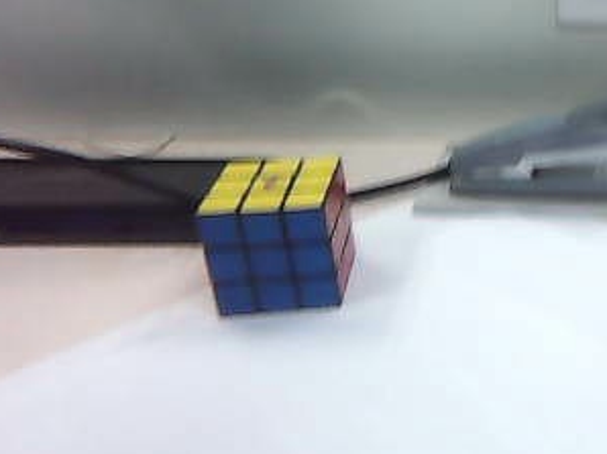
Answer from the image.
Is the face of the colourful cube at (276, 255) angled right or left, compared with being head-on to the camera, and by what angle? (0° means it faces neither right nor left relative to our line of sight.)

left by 13°

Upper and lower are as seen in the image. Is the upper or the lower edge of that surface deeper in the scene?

lower

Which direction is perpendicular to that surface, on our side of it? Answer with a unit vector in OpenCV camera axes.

(-0.18, 0.46, -0.87)

